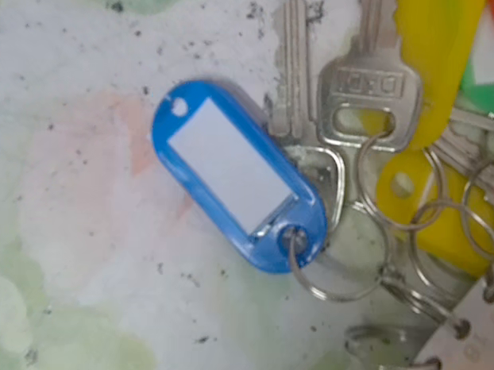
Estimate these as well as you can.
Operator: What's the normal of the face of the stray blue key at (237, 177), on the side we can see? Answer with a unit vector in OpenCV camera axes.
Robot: x=-0.10, y=0.05, z=-0.99
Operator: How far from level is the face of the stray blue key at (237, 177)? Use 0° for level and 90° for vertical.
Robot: 1 degree
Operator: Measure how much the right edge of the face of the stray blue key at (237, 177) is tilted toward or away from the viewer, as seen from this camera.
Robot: 7 degrees toward
